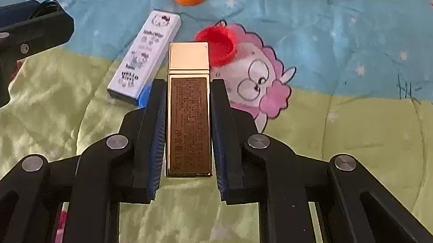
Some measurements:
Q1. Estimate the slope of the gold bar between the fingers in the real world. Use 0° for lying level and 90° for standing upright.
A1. 4°

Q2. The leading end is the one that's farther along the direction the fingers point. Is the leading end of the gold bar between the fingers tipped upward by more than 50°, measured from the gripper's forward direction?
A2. no

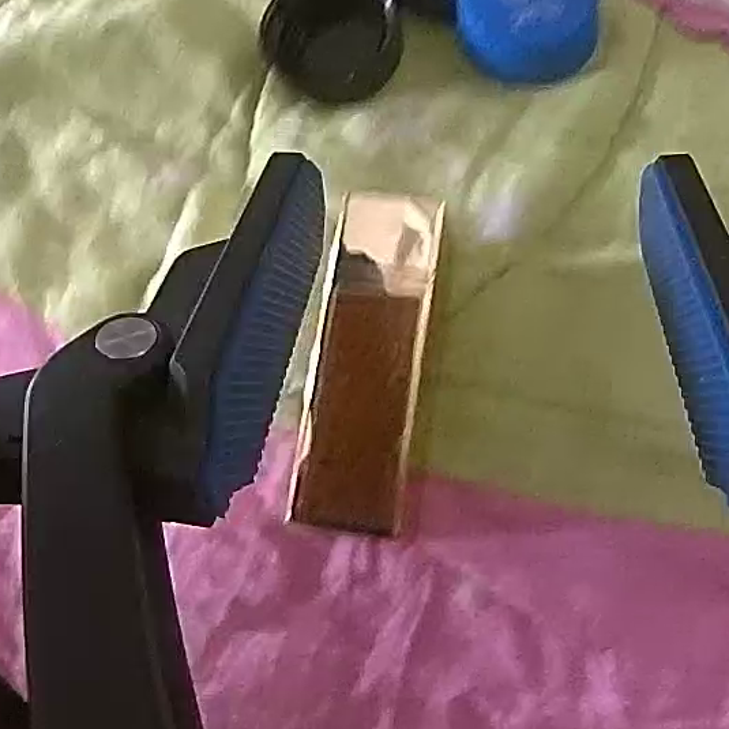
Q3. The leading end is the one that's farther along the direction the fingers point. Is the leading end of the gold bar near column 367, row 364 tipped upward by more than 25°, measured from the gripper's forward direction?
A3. yes

